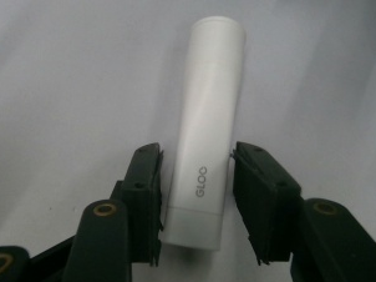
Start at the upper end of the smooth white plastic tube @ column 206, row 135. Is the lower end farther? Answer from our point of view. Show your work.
Ends: lower column 192, row 247; upper column 220, row 16
Axis, upper to lower (right, down, forward): [-0.13, 0.94, -0.32]
Result: Nope.
